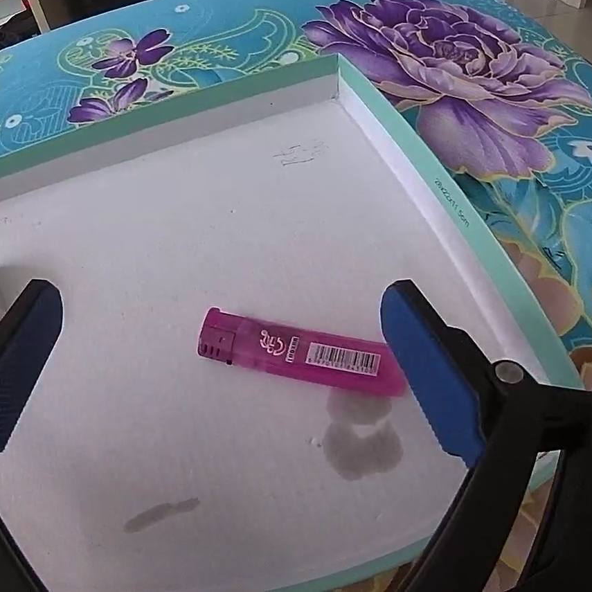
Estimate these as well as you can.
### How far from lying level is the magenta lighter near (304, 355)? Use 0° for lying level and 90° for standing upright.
1 deg.

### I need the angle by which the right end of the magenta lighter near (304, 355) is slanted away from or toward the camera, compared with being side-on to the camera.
5 deg toward.

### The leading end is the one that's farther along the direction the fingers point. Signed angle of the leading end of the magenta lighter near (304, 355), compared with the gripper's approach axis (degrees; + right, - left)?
-67

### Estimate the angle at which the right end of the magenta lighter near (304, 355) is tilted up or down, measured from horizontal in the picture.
12 deg down.

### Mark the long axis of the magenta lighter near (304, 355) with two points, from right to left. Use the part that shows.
(408, 374) and (201, 330)

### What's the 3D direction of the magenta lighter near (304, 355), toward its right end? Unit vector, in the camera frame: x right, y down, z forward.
x=0.97, y=0.20, z=-0.14

